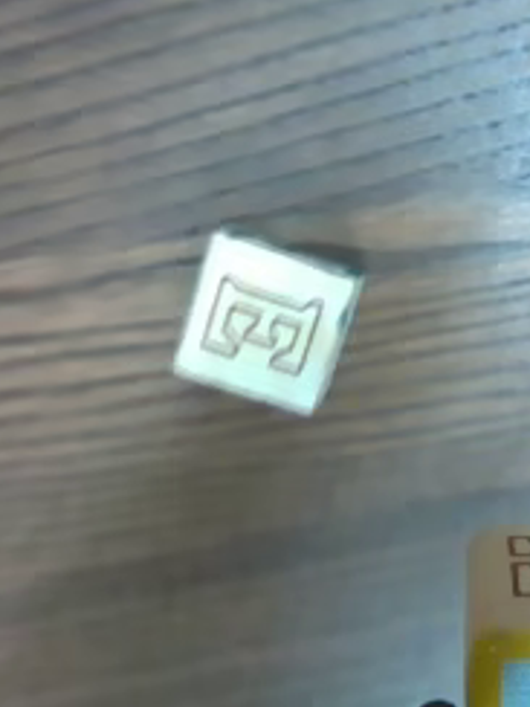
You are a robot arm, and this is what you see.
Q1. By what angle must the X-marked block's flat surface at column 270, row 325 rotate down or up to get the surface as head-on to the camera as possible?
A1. turn it 5° up

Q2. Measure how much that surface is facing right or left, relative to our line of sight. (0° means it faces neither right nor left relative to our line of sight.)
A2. 10° left

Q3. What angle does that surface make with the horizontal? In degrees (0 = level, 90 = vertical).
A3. 1°

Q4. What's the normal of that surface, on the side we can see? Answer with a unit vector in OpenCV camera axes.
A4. [-0.17, 0.12, -0.98]

